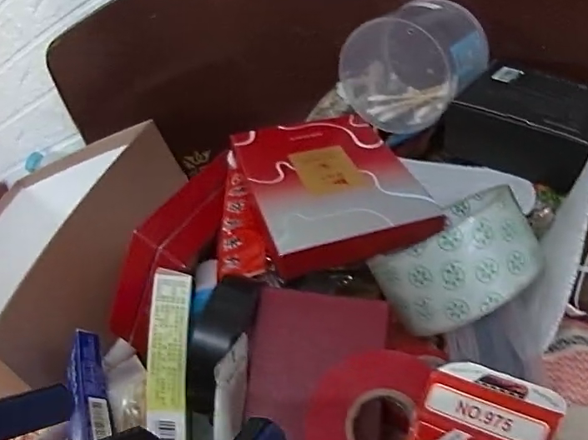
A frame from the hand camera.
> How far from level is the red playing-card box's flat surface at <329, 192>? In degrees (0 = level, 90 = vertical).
23 deg
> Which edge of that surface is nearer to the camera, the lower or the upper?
Lower
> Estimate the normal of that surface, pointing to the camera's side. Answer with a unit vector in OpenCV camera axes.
(-0.05, -0.79, -0.61)
